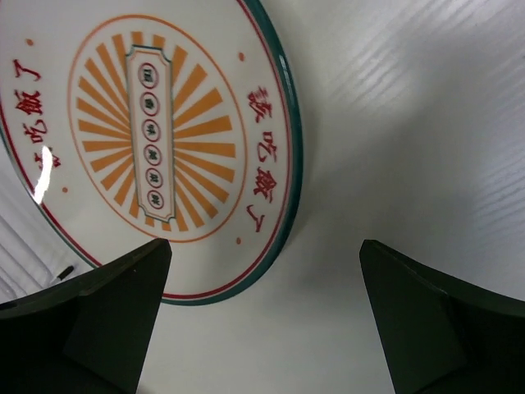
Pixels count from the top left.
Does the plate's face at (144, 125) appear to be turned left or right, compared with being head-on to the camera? Left
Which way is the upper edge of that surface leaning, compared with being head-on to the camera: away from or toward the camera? Toward
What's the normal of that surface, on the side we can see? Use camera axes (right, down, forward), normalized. (-0.42, 0.34, -0.84)
